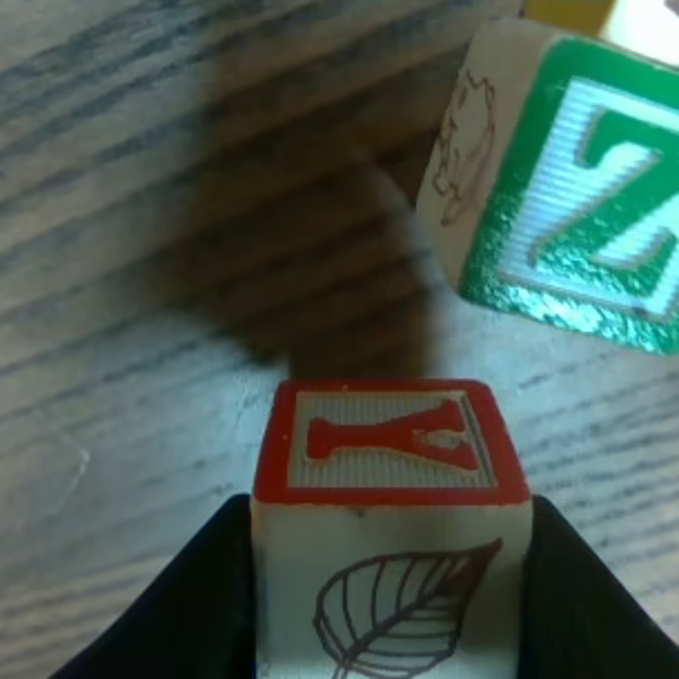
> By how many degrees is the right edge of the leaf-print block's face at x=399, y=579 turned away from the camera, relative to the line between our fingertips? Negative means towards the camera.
2
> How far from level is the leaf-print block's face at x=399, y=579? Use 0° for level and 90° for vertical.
9 deg
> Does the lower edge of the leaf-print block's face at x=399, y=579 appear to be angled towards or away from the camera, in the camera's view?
away
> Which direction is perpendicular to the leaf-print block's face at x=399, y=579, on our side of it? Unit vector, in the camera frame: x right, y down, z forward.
[-0.02, 0.33, -0.94]
